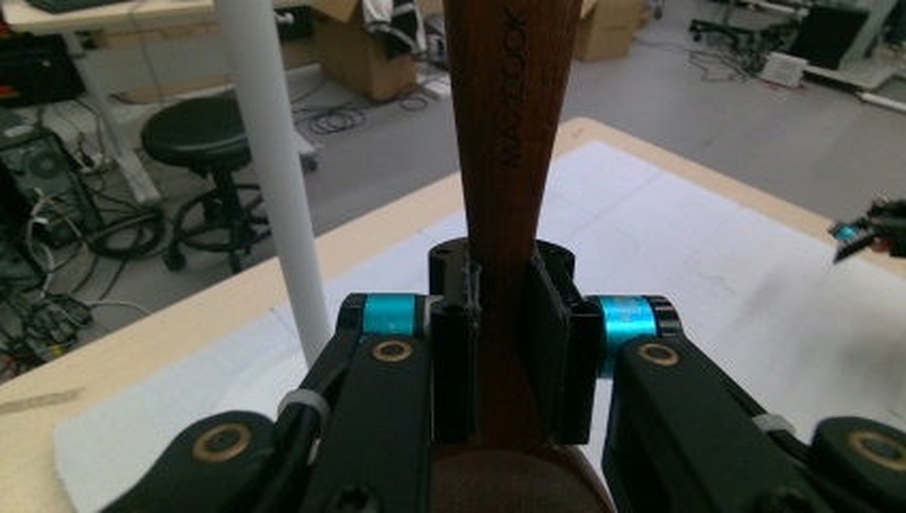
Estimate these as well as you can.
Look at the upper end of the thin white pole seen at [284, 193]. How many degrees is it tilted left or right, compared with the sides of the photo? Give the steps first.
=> Ends: upper [243, 0]; lower [321, 361]
Result: 12° left
